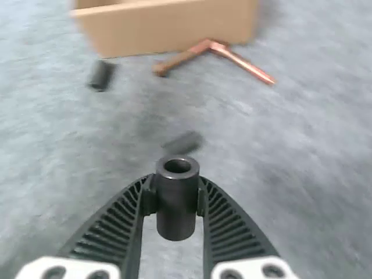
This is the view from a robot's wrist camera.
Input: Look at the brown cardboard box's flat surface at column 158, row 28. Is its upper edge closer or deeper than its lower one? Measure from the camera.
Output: closer
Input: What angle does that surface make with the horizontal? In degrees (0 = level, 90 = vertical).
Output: 89°
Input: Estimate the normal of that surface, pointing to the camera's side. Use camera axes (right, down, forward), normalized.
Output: [0.01, 0.93, -0.36]
